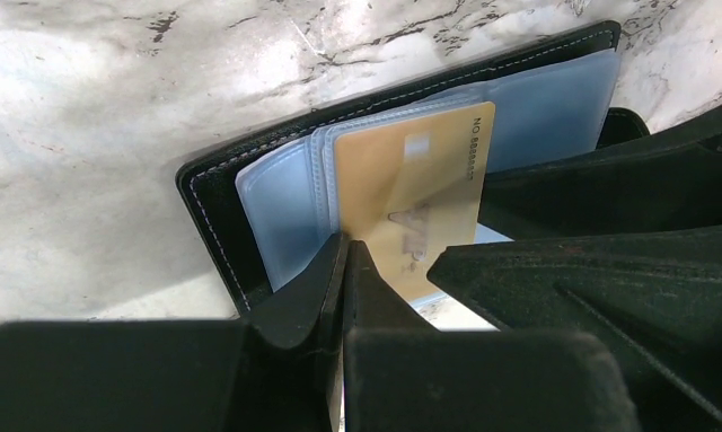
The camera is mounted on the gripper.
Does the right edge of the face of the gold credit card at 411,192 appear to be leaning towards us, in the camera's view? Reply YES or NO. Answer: NO
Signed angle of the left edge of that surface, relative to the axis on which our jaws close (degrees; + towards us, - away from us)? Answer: 23
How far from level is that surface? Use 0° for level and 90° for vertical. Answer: 4°.
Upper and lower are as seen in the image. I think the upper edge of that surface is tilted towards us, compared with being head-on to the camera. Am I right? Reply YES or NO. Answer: YES
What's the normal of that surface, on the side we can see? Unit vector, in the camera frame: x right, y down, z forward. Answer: (0.38, 0.58, -0.72)
